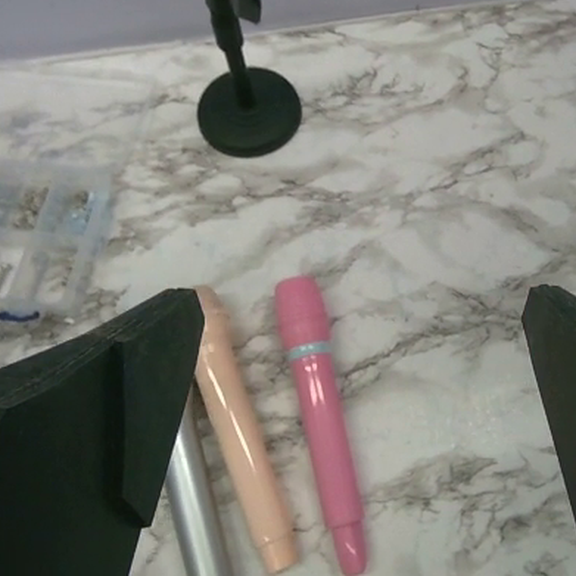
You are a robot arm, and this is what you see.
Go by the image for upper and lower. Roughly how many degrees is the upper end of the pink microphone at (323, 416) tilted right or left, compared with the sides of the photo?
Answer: Left by 11°
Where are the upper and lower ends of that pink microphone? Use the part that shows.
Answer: (295, 277) and (355, 575)
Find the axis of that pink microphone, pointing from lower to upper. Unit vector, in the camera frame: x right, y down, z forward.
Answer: (-0.19, -0.94, 0.27)
